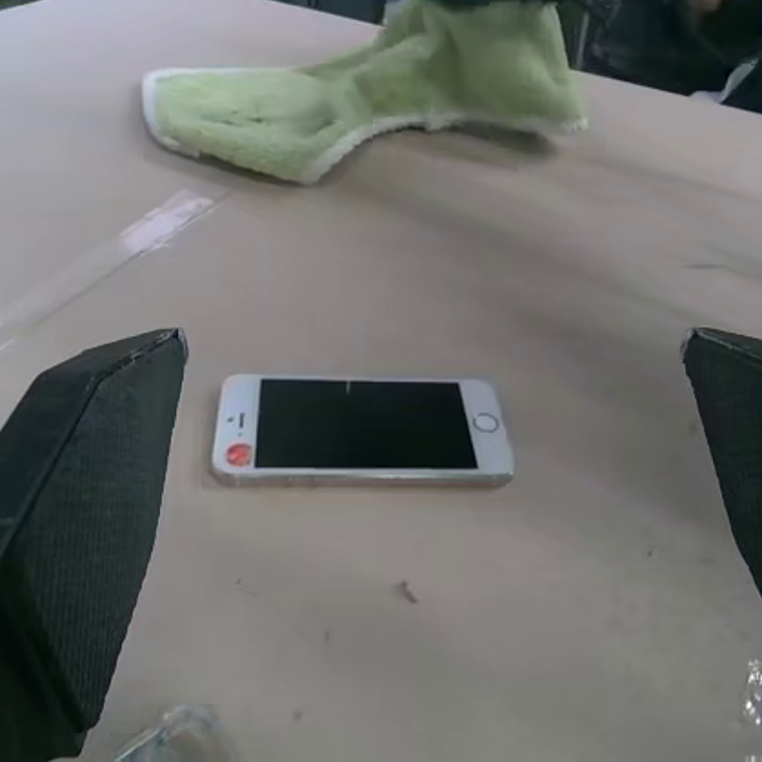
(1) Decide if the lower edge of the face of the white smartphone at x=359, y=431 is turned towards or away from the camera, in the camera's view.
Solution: towards the camera
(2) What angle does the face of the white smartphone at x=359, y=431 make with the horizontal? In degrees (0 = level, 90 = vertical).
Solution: 2 degrees
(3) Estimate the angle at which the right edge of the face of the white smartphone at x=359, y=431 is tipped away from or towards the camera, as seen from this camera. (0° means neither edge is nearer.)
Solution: away from the camera by 5 degrees
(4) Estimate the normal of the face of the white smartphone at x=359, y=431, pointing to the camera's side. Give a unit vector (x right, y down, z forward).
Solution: [0.08, -0.70, -0.71]
